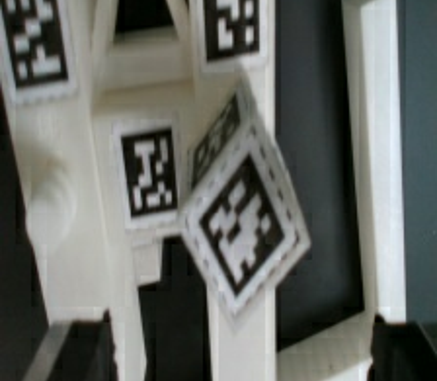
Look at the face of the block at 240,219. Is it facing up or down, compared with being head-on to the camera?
Down.
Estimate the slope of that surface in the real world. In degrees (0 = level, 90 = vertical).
2°.
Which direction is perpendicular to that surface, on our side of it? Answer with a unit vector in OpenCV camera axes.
x=0.02, y=0.40, z=-0.92
